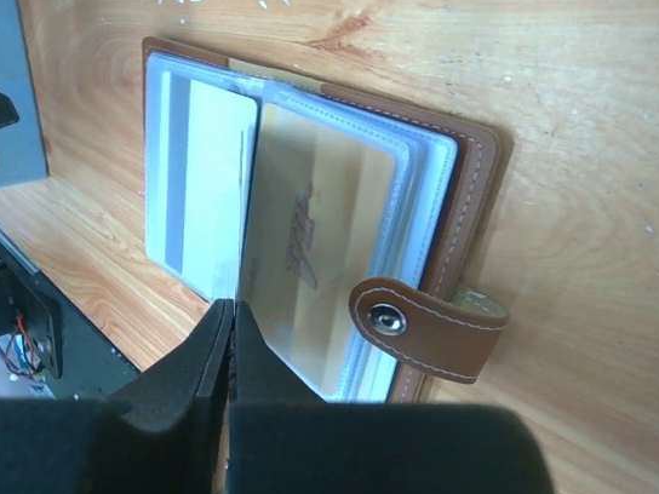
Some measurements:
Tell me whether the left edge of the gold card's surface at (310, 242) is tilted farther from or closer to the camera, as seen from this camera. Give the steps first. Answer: Normal (right, down, forward): x=-0.67, y=0.22, z=-0.71
Result: farther
